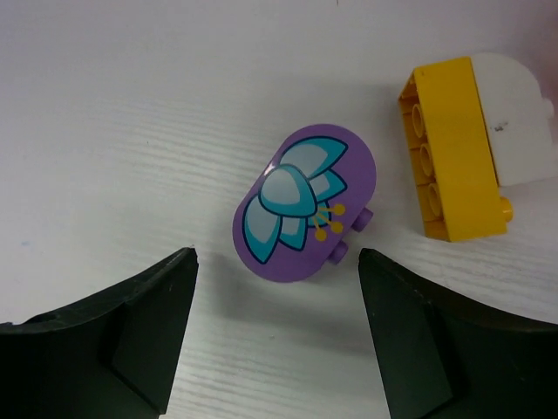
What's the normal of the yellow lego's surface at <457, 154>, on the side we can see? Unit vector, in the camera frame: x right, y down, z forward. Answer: x=-0.15, y=-0.04, z=-0.99
